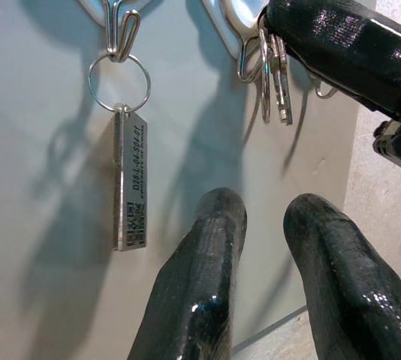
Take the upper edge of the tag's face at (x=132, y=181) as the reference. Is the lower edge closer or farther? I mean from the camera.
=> Closer.
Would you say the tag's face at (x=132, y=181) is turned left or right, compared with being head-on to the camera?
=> Right.
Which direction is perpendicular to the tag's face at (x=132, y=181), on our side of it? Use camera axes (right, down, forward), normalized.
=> [0.95, -0.08, -0.31]
